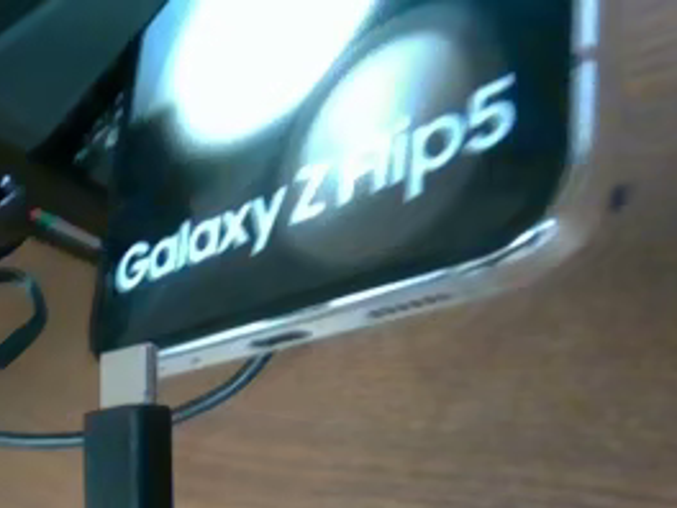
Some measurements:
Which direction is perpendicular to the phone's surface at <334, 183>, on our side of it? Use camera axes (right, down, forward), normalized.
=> x=-0.61, y=-0.38, z=-0.69
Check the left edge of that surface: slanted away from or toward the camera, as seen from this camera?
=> away from the camera
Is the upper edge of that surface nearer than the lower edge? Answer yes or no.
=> no
